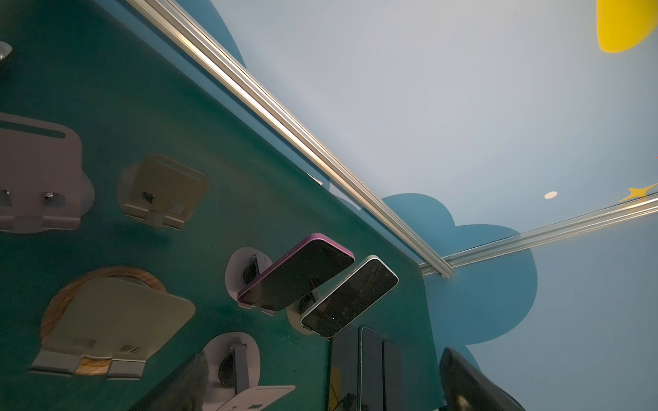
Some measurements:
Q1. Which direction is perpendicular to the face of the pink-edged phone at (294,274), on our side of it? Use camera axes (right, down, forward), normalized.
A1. x=0.13, y=0.66, z=-0.74

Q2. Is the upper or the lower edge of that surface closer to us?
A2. the upper edge

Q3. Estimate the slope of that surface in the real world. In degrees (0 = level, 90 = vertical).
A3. 76°

